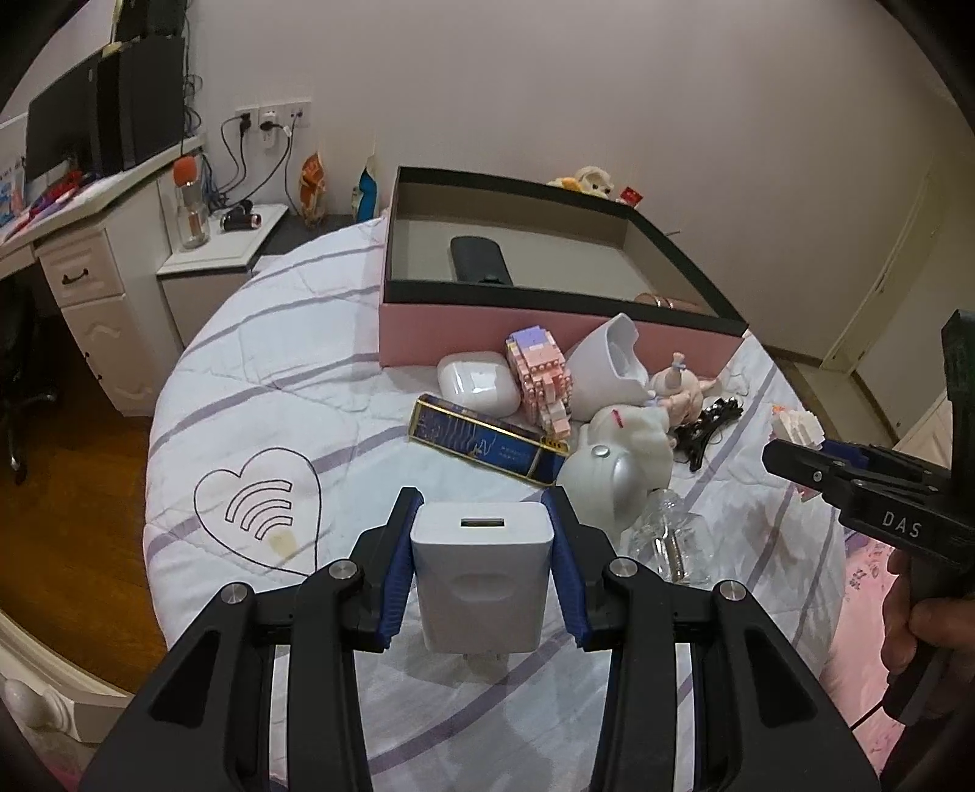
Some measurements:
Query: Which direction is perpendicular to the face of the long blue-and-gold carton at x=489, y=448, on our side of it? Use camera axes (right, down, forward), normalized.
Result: (-0.09, 0.24, -0.97)
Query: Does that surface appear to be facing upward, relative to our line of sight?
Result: No.
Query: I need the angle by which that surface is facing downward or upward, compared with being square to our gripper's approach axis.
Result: 1° upward.
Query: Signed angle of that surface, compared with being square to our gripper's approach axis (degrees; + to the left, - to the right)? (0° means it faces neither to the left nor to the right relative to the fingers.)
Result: 7
